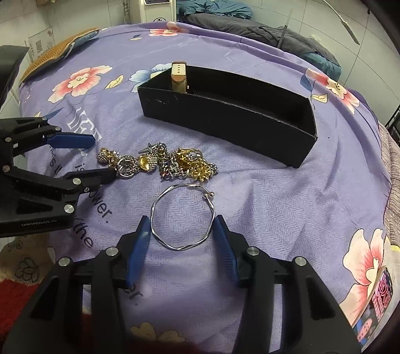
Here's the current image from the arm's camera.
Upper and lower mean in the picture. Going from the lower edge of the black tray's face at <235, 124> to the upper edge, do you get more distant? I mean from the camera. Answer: no
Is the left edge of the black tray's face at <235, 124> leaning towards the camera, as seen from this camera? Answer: no
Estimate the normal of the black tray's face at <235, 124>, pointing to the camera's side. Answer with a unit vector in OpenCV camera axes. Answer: [-0.44, 0.72, -0.53]
